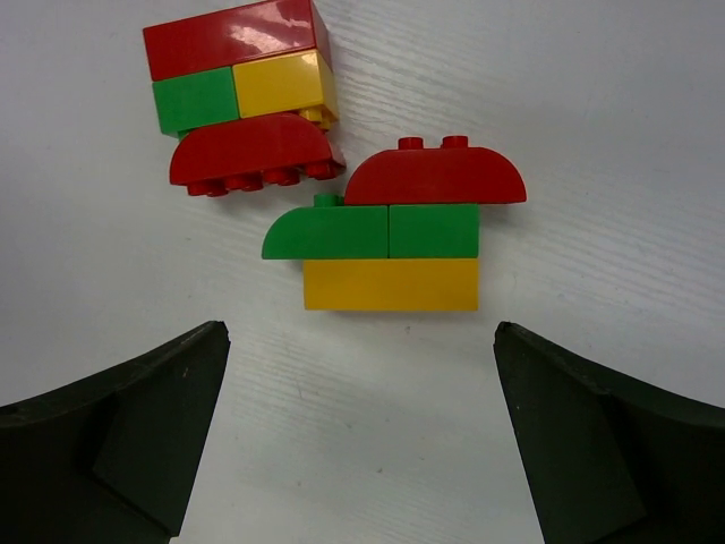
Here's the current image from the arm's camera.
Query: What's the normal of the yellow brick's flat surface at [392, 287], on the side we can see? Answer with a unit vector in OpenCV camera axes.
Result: [-0.12, 0.15, -0.98]
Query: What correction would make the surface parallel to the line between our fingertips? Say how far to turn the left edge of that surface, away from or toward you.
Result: Turn it 6° toward me
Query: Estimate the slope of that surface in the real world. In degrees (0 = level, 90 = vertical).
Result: 1°
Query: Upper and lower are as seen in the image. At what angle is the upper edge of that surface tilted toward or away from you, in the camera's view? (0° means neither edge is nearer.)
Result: 10° toward me
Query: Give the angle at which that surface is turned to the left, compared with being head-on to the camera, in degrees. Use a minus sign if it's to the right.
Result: 3
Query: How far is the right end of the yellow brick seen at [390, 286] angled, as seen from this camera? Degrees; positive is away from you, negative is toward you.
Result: -4
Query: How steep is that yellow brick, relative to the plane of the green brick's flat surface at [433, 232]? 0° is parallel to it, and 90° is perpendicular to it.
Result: 0°
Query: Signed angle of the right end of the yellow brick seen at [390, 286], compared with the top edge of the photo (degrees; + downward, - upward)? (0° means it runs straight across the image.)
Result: 0
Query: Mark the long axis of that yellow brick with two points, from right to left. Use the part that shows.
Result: [477, 285] and [304, 286]
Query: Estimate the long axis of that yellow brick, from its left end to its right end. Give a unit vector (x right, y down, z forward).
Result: [0.99, -0.01, -0.12]
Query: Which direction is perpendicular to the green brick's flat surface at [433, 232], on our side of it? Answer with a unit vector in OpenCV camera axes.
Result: [-0.11, 0.14, -0.98]
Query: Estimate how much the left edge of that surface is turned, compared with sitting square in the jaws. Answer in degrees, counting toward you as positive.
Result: -6
